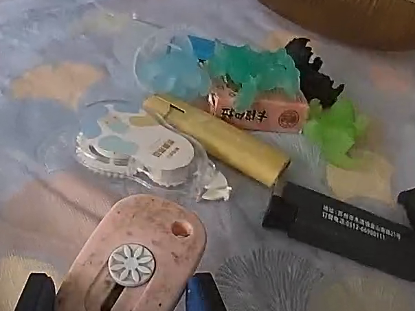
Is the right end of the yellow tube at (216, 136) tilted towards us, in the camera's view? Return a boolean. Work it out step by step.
Ends: right (283, 177); left (147, 96)
Axis, left to right (right, down, forward): [0.81, 0.50, -0.30]
Result: True
